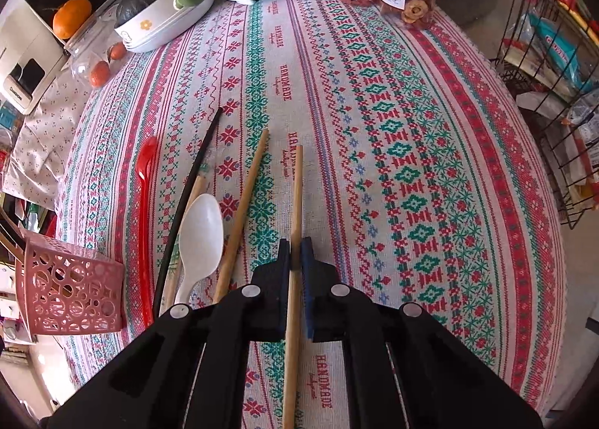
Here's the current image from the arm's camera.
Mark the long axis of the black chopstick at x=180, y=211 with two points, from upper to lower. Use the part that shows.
x=222, y=107 and x=154, y=319
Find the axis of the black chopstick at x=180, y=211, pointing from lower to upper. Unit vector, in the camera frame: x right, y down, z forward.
(0.25, -0.95, 0.17)
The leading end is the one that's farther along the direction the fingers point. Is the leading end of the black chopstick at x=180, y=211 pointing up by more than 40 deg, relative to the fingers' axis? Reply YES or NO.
YES
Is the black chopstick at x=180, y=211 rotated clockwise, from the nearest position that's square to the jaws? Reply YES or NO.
YES
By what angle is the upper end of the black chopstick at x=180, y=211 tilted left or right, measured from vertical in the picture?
18 deg right
